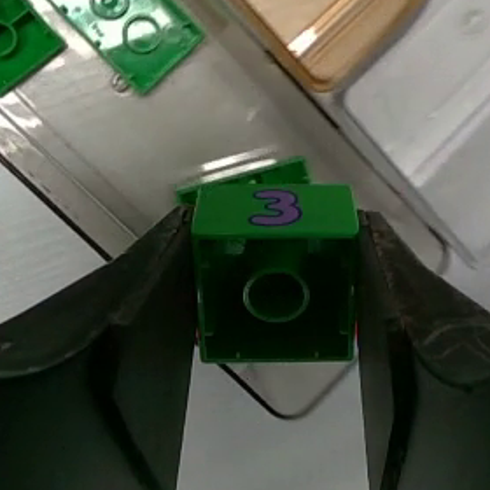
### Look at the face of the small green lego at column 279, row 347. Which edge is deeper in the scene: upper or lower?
Lower.

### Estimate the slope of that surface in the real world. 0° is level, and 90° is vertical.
18°.

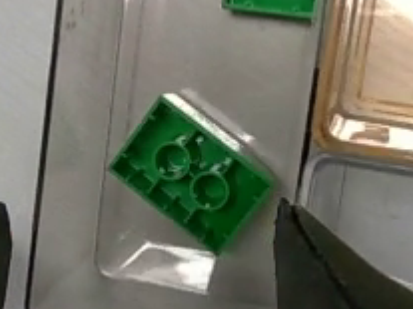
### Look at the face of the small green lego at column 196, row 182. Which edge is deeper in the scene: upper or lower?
Lower.

